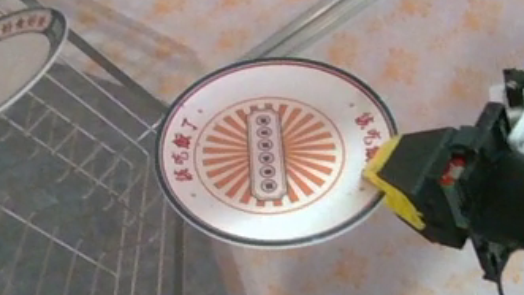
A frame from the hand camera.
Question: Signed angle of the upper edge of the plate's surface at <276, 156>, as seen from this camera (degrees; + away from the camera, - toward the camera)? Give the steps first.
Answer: Normal (right, down, forward): (-0.12, -0.56, -0.82)
Result: 33

